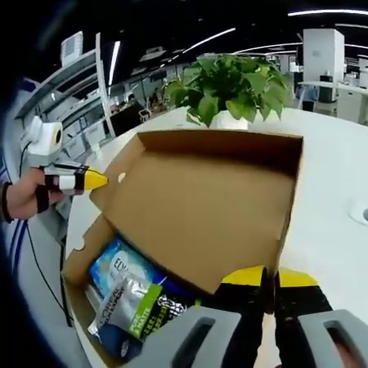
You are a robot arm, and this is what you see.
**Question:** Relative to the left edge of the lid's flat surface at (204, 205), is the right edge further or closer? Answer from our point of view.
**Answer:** Closer.

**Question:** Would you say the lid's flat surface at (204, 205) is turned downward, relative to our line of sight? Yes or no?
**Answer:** No.

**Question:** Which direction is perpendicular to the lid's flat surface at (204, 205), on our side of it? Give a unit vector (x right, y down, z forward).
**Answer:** x=-0.49, y=-0.57, z=-0.66

